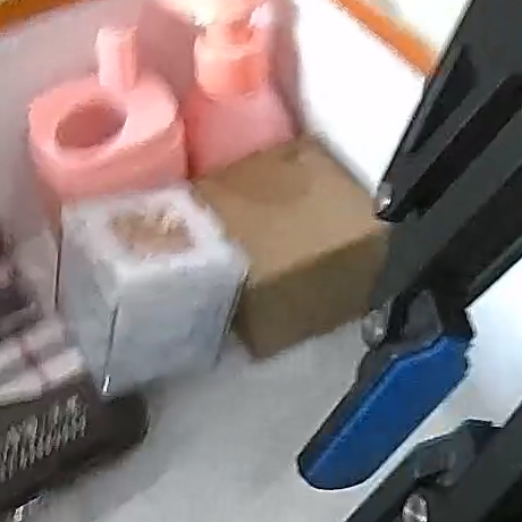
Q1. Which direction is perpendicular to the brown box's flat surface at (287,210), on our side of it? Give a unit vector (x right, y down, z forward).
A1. x=0.04, y=-0.66, z=-0.75

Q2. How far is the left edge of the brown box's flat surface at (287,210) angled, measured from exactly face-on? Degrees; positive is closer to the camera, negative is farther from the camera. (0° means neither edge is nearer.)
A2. 5

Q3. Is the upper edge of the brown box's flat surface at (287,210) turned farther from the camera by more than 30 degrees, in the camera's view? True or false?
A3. True.

